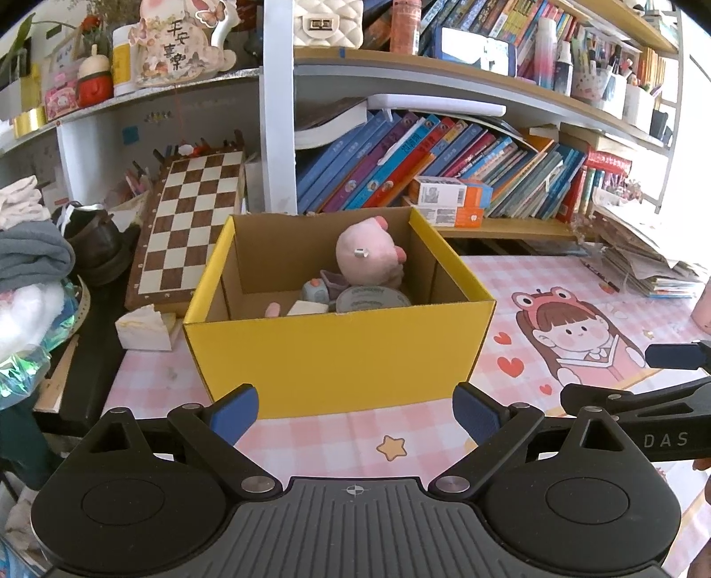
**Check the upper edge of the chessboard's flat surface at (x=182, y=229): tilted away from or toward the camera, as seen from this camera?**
away

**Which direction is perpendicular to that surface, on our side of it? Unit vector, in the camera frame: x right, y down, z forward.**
(0.10, -0.47, -0.88)

